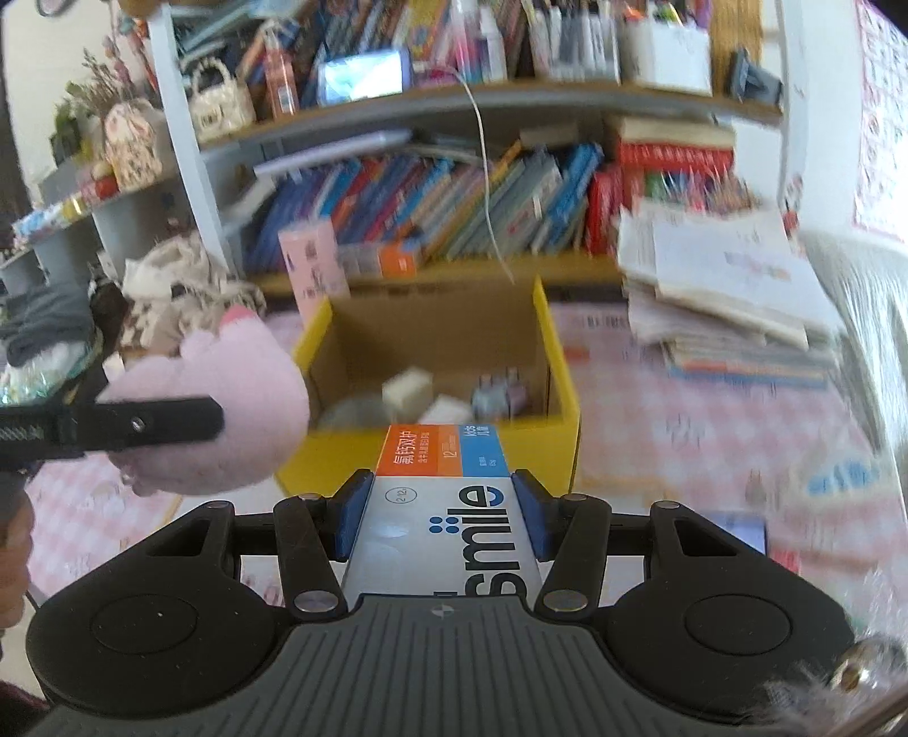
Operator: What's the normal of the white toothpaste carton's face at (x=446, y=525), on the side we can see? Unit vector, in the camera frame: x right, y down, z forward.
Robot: [0.04, -0.96, -0.26]
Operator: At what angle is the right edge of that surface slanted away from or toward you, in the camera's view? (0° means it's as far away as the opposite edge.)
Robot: 4° away
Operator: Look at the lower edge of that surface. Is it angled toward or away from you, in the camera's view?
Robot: Toward
